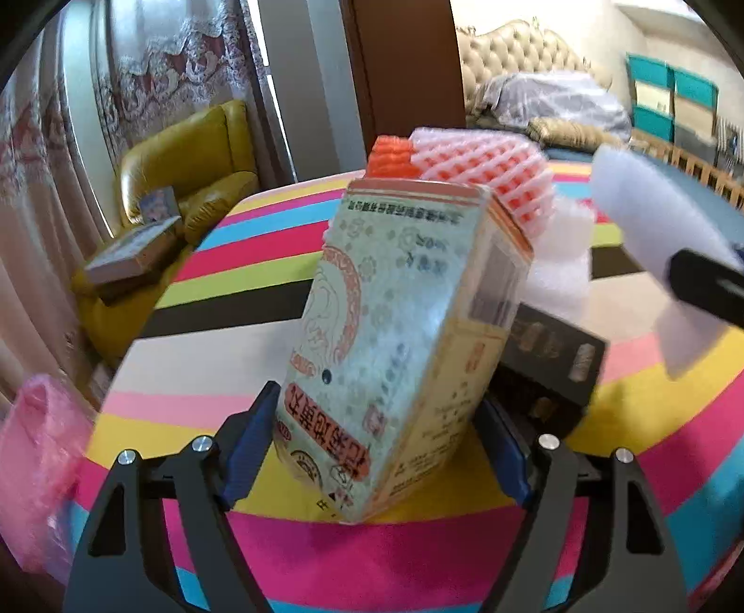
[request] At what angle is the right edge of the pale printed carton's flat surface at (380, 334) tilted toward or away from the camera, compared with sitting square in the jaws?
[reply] 34° toward
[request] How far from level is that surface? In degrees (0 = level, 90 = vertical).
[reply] 41°
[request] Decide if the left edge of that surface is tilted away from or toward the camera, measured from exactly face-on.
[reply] Away
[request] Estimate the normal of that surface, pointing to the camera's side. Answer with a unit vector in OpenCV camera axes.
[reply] x=-0.55, y=-0.18, z=-0.81
